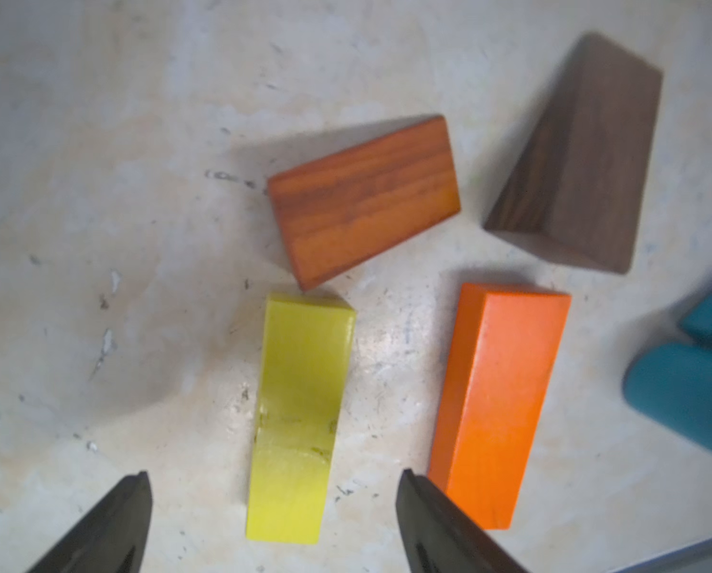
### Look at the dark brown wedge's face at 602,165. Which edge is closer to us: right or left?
The left edge

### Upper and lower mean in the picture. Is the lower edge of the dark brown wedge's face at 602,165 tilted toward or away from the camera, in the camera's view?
Toward the camera

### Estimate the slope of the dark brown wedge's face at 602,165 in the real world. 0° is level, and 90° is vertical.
18 deg

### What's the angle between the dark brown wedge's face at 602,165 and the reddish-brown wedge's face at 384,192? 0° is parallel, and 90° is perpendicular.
12 deg

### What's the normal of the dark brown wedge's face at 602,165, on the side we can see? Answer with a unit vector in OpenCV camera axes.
(0.38, -0.07, -0.92)

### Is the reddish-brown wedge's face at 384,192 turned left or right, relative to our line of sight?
Right

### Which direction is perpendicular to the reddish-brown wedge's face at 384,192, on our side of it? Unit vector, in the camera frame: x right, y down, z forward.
(0.53, 0.05, -0.85)

